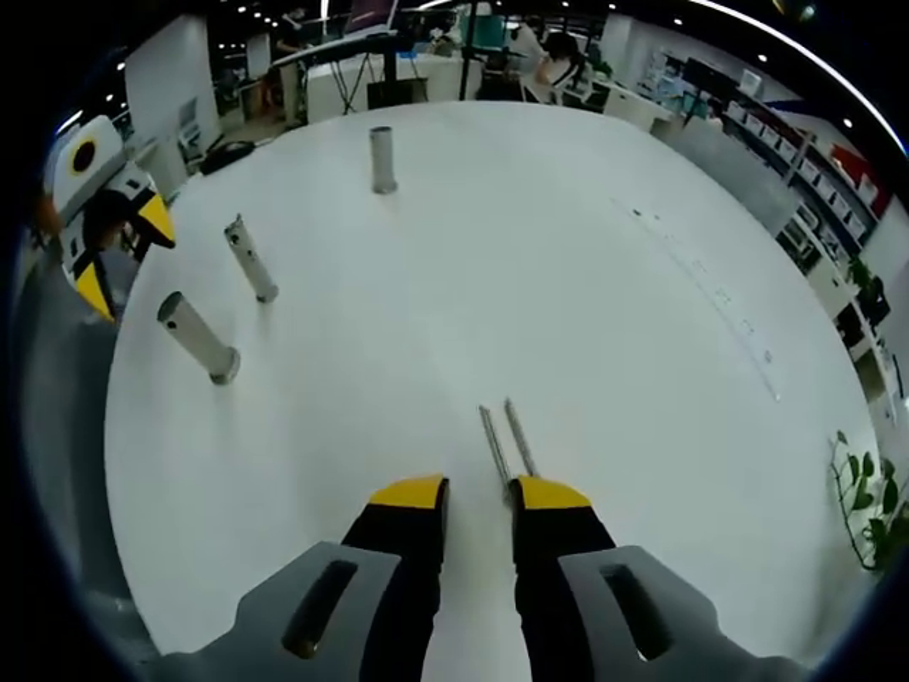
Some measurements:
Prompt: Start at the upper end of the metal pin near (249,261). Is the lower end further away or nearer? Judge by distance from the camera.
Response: further away

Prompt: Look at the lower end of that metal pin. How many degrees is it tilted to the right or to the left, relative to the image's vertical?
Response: 27 degrees to the right

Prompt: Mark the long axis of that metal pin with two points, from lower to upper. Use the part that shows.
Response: (271,301) and (230,220)

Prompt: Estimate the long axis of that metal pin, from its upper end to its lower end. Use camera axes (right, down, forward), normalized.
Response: [-0.06, 0.54, 0.84]

